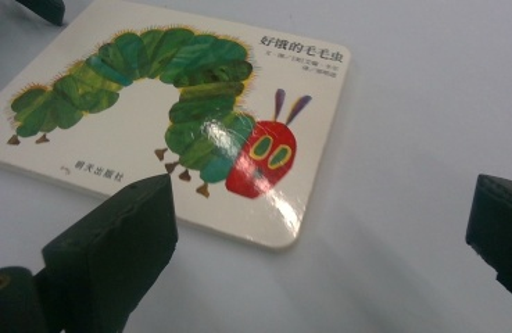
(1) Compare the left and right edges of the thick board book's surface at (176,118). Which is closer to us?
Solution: Right.
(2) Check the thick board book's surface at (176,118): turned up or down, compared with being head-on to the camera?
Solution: Up.
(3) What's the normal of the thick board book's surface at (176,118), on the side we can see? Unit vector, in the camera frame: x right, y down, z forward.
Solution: x=-0.10, y=-0.47, z=-0.88
